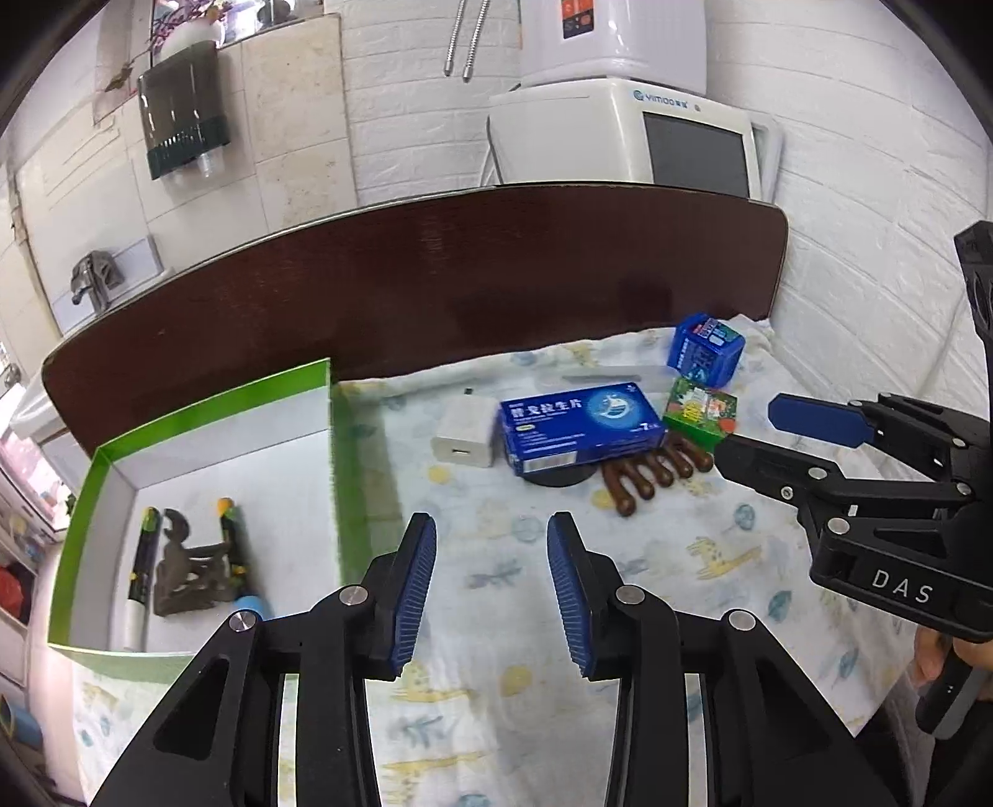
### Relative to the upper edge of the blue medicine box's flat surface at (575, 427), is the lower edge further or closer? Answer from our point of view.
Closer.

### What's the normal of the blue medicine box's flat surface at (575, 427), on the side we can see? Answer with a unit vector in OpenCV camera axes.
[-0.04, -0.73, -0.68]

